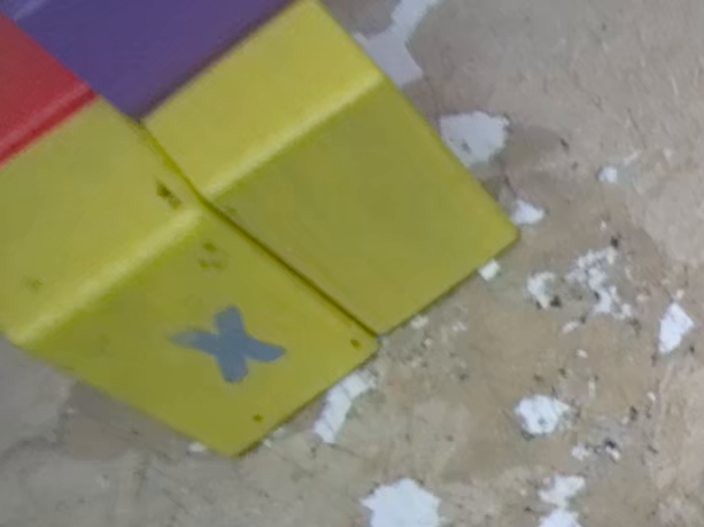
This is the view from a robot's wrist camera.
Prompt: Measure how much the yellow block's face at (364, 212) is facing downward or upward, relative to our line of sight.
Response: 28° down

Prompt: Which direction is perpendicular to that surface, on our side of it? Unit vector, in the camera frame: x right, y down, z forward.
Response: x=0.35, y=0.46, z=-0.82

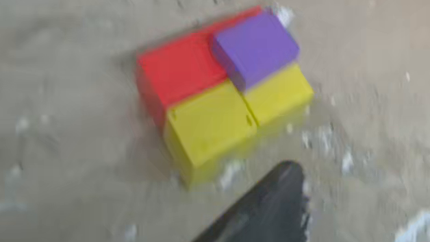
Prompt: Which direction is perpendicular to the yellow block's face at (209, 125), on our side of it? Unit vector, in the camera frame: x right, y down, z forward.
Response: x=0.03, y=-0.41, z=-0.91

